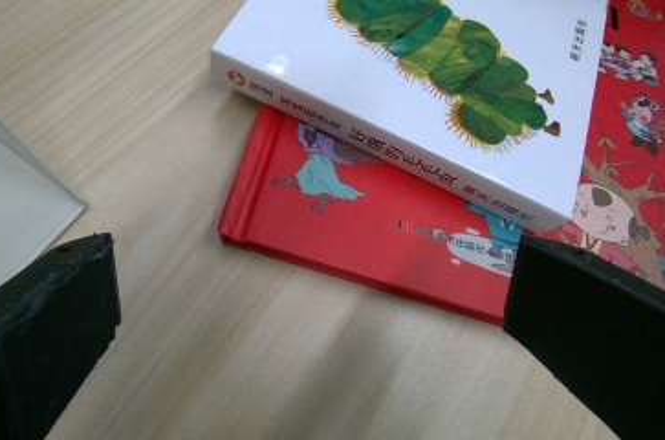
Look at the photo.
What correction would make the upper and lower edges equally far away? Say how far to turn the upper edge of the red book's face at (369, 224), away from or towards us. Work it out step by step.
Normal (right, down, forward): x=0.23, y=-0.35, z=-0.91
Result: Turn it towards us by 21 degrees
